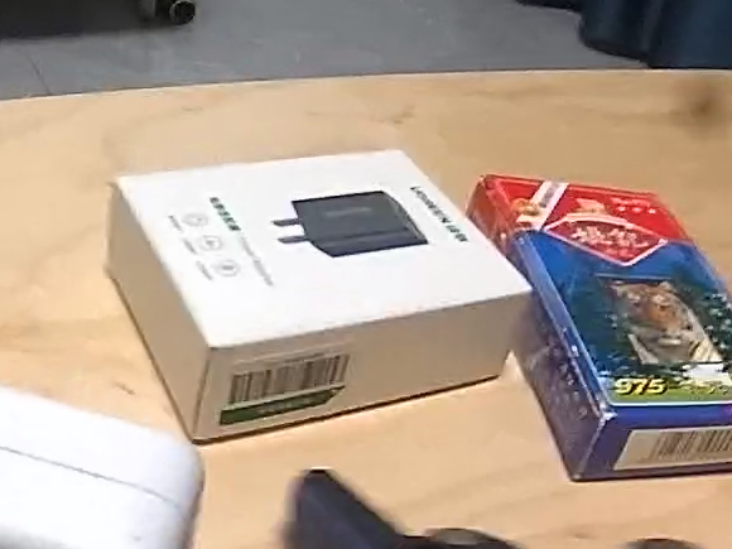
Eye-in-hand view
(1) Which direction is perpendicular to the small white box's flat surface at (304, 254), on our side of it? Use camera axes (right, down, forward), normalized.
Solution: (0.22, -0.77, -0.61)
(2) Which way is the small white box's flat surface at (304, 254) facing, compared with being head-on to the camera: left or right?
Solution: right
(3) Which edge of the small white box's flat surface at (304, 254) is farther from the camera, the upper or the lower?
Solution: upper
